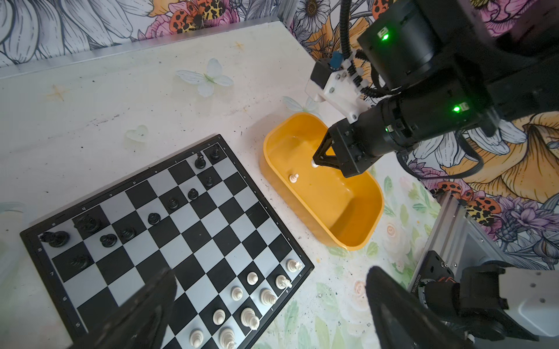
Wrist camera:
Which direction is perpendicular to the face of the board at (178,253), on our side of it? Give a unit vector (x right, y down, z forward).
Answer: (0.35, -0.39, -0.85)
